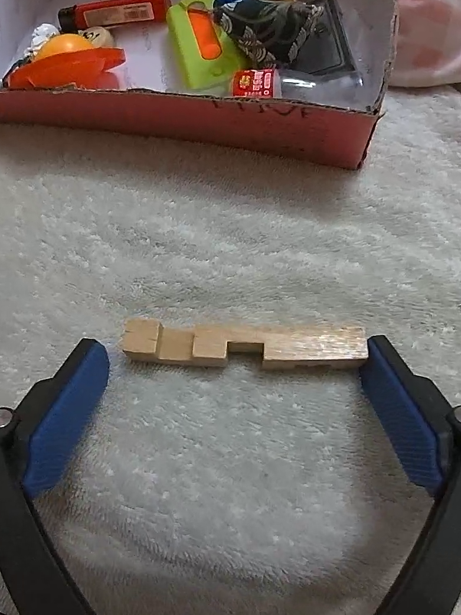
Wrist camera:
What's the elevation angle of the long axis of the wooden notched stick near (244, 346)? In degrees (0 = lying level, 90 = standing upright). 1°
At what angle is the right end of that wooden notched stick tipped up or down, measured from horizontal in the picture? Down by 1°
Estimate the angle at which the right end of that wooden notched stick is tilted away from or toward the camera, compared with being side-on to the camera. Toward the camera by 4°
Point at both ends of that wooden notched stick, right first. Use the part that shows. (367, 345) and (121, 339)
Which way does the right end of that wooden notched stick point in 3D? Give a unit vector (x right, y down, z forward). (1.00, 0.02, -0.10)
